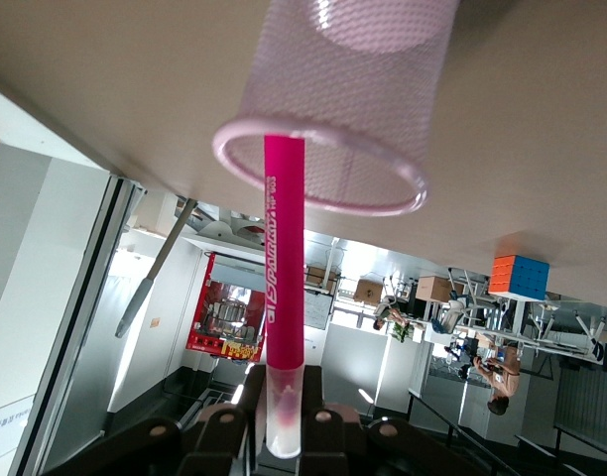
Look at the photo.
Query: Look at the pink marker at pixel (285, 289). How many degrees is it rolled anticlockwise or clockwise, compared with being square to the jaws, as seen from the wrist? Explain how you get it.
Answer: Ends: lower (285, 458); upper (284, 135)
Axis, upper to lower (right, down, forward): [-0.01, 0.98, 0.21]
Fingers: [0.02, -0.08, 1.00]
Result: 2 deg clockwise
